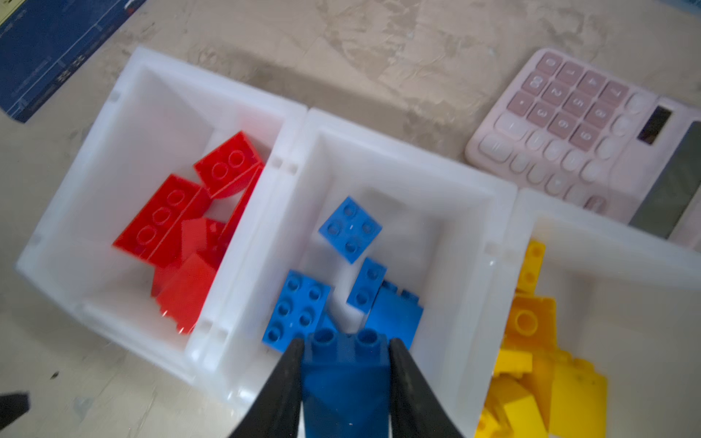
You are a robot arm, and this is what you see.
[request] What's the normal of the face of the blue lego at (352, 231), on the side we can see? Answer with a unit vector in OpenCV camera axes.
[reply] (0.00, -0.13, -0.99)
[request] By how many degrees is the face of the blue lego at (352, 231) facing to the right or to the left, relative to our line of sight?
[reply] 0°
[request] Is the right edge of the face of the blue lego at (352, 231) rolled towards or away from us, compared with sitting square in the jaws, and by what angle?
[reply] towards us by 1°
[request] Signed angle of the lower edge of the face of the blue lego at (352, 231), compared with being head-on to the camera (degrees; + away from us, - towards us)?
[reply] -4
